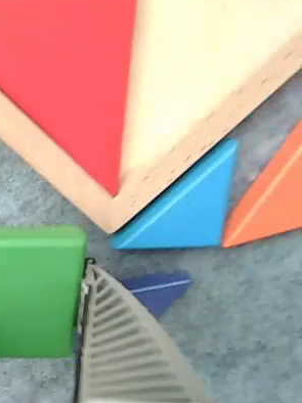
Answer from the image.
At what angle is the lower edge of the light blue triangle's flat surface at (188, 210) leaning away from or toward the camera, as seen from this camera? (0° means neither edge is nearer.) away by 25 degrees
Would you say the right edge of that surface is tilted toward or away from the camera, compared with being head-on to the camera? away
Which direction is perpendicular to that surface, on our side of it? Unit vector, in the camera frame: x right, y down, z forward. (0.31, 0.37, -0.88)
